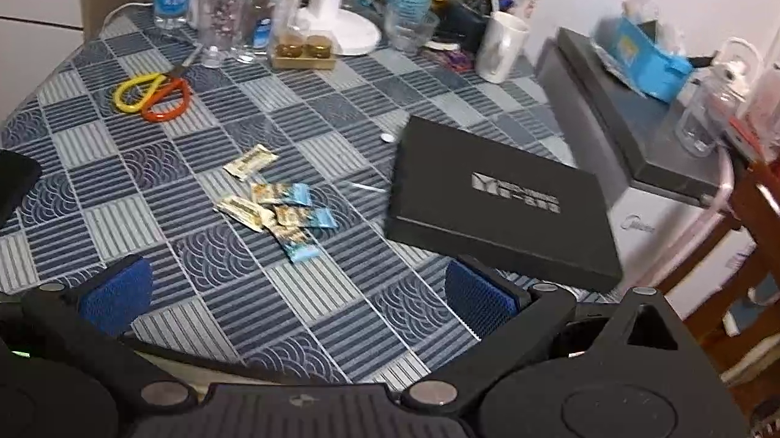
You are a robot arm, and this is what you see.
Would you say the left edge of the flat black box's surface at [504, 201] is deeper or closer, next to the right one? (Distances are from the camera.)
Closer.

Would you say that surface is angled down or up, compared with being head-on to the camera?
Up.

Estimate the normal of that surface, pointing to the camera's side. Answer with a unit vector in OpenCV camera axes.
(0.29, -0.62, -0.73)

